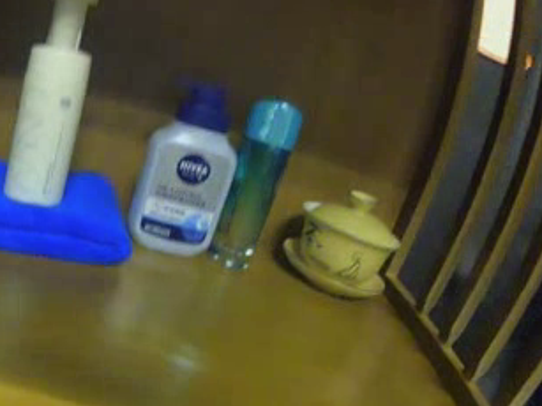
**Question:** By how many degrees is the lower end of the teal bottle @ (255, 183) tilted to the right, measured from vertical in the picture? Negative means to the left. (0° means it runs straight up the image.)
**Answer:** -18

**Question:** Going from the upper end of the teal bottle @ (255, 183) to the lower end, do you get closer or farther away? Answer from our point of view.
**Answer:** Farther away

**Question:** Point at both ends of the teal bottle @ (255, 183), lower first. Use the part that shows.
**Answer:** (225, 267) and (281, 98)

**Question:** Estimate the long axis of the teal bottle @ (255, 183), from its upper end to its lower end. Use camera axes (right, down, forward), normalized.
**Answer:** x=-0.32, y=0.92, z=0.23

